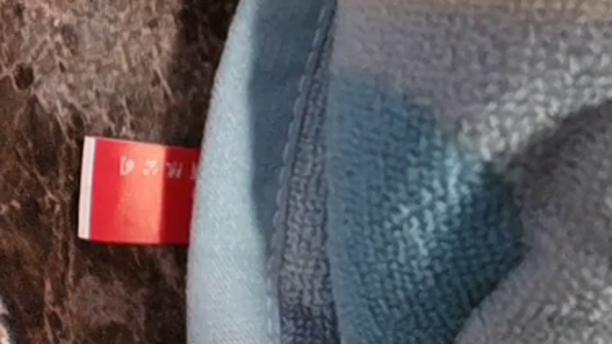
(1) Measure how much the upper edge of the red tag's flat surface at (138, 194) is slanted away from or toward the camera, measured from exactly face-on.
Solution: Toward by 12 degrees.
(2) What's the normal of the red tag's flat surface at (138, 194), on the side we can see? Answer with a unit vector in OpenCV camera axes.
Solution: [0.32, 0.16, -0.93]
